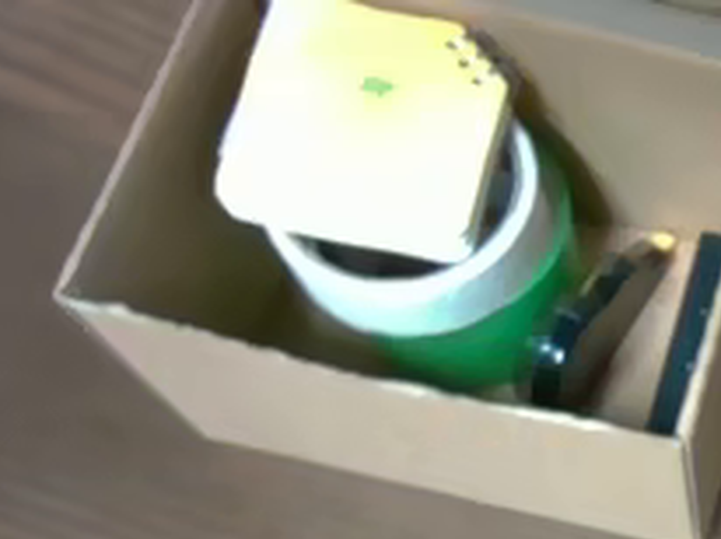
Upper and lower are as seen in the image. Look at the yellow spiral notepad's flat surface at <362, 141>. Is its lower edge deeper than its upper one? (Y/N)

N

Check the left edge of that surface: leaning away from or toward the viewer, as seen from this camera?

Away.

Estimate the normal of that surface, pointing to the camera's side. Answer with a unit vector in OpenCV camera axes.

[-0.28, -0.46, -0.84]

